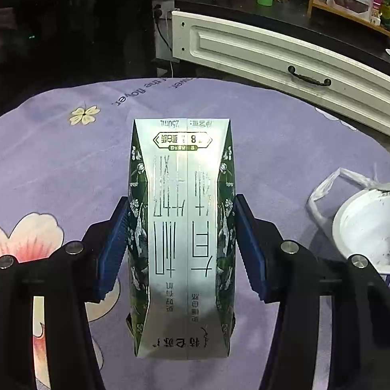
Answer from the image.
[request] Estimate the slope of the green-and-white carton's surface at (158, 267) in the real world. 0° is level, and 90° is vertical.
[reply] 29°
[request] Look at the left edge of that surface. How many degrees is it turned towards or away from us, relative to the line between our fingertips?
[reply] 0°
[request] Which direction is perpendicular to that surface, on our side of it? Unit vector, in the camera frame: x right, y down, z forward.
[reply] (0.06, -0.05, -1.00)
